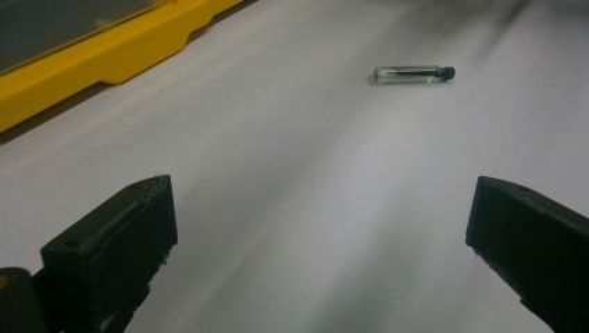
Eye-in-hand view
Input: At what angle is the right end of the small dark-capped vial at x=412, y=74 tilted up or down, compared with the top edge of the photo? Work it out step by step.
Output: Ends: right x=454, y=73; left x=373, y=75
Result: up by 1°
